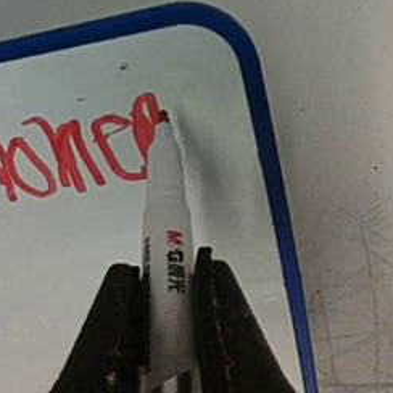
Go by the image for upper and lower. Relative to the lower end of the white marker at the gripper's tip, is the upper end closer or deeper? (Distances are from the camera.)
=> Deeper
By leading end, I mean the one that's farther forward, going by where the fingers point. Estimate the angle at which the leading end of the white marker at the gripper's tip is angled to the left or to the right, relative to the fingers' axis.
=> 0 degrees
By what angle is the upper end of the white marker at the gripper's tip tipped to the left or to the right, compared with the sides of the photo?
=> 1 degree left
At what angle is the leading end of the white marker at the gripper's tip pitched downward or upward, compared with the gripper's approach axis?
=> 10 degrees down
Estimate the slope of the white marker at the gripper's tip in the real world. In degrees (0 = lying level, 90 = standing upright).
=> 30 degrees
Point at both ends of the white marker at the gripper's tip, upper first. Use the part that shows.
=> (166, 111) and (170, 390)
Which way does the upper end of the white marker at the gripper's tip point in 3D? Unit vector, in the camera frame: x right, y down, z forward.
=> [-0.06, -0.58, 0.81]
